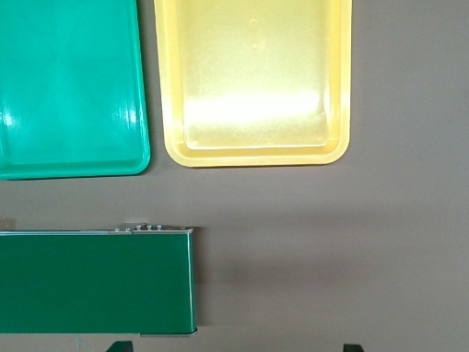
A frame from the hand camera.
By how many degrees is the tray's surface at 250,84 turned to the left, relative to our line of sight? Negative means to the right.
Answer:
3
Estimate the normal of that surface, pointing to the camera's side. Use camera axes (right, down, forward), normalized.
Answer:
x=-0.09, y=0.07, z=-0.99
